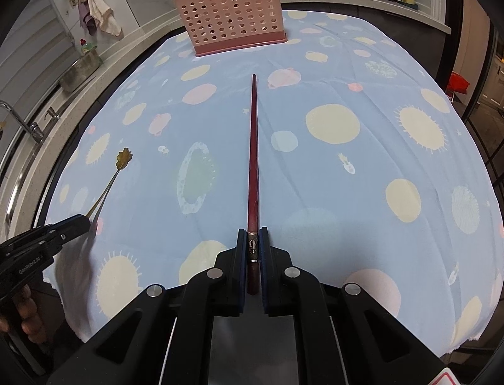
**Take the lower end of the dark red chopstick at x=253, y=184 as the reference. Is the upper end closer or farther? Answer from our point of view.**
Farther.

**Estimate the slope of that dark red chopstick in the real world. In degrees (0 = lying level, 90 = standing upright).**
2 deg.

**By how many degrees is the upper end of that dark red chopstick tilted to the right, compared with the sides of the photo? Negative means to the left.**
0

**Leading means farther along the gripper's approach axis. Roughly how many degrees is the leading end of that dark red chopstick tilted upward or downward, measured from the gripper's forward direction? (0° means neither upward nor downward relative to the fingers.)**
Upward by 44 deg.

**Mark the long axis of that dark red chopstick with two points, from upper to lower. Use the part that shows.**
x=254, y=74 and x=252, y=295

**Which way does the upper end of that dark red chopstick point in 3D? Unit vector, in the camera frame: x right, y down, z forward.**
[0.01, -0.87, 0.49]

